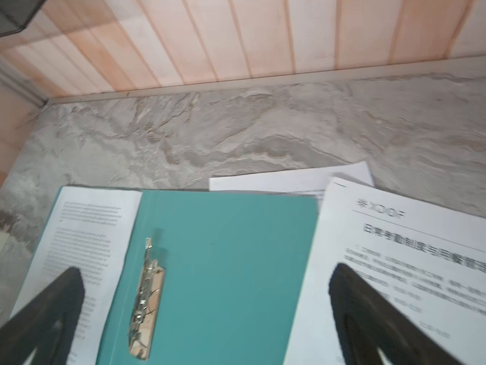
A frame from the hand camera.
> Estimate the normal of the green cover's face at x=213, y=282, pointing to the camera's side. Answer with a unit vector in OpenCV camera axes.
x=-0.25, y=-0.34, z=-0.91
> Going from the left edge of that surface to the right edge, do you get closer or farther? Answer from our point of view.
closer
